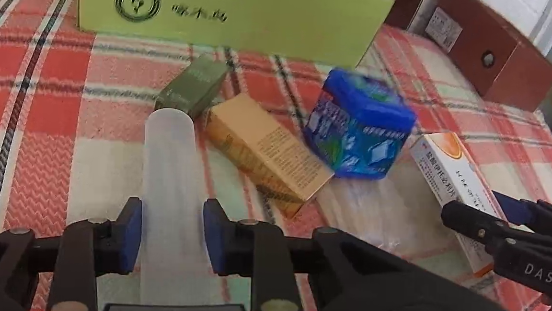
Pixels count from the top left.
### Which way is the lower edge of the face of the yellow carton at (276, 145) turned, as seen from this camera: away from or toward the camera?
toward

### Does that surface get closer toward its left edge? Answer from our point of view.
yep

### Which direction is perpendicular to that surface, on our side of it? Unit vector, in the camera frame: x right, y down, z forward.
[0.31, -0.57, -0.76]

